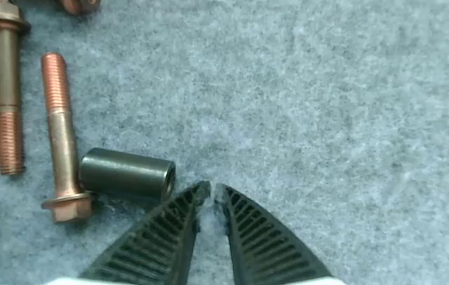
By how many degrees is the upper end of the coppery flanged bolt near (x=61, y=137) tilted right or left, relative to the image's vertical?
Left by 6 deg.

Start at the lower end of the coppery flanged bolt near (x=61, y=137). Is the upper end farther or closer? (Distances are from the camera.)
Farther.

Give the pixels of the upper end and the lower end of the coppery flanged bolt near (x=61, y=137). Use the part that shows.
(x=53, y=52) and (x=70, y=221)

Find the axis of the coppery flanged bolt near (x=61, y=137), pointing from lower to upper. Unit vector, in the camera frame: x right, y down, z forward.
[-0.22, -0.96, 0.20]

